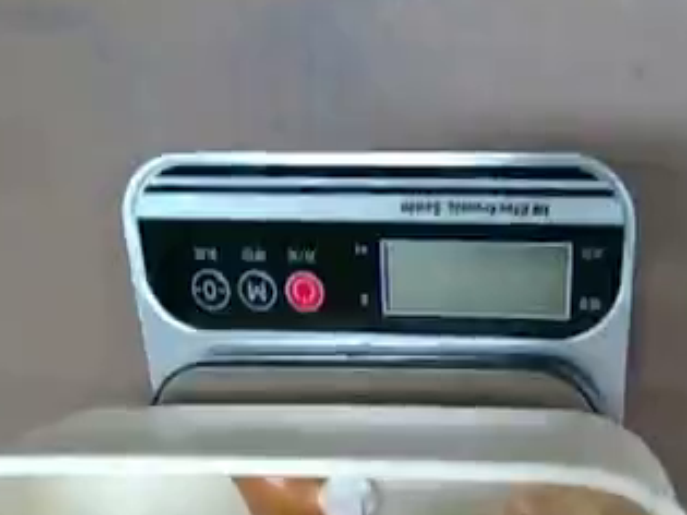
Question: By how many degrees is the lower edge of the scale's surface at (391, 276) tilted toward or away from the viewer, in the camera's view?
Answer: 11° away

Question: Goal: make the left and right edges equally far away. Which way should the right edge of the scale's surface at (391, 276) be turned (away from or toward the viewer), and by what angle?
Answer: turn it 11° away from the viewer

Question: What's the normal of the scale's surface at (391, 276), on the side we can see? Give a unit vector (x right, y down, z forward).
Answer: x=-0.24, y=0.17, z=-0.96

